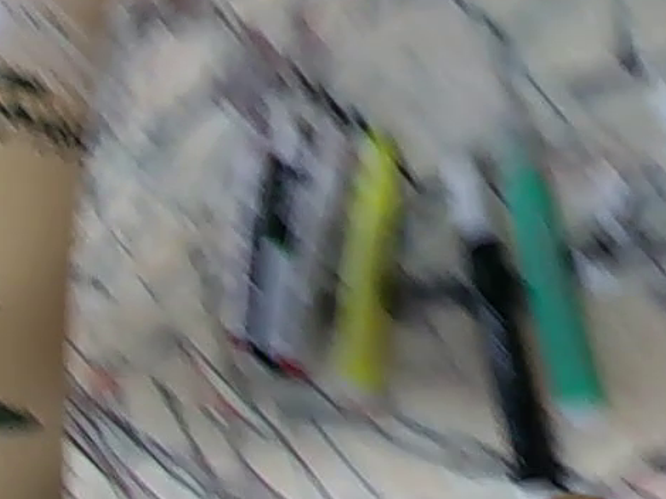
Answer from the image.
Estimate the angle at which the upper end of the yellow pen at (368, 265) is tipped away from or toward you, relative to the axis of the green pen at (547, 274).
20° toward me
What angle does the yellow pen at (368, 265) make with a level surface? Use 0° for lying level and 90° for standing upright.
1°
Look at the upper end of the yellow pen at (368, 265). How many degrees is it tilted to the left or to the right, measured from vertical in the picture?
7° to the right
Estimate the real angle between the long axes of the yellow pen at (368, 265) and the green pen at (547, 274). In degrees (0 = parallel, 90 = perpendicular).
25°
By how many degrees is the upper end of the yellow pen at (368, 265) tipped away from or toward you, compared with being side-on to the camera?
3° away from me
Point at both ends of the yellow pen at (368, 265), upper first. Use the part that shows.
(386, 133) and (354, 396)
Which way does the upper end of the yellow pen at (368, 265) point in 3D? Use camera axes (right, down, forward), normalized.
(0.15, -0.99, 0.05)
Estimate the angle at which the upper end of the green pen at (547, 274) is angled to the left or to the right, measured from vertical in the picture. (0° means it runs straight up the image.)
14° to the left
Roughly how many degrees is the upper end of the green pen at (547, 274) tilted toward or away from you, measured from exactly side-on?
21° away from me
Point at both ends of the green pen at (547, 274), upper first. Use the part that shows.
(513, 135) and (583, 410)
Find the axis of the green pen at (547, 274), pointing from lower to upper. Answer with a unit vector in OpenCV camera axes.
(-0.10, -0.91, 0.40)
